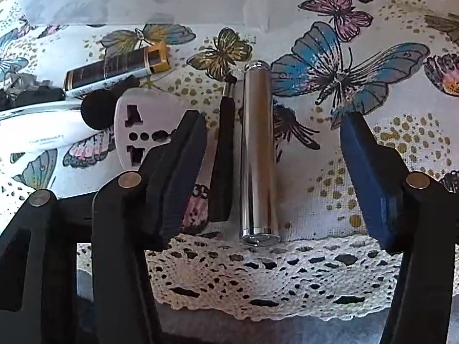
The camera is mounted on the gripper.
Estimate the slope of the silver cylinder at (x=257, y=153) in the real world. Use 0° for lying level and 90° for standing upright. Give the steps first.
Ends: upper (x=259, y=60); lower (x=257, y=245)
Axis, lower to upper (right, down, forward): (0.07, -0.87, 0.49)
Up: (-0.19, -0.45, -0.87)
Result: 3 degrees.
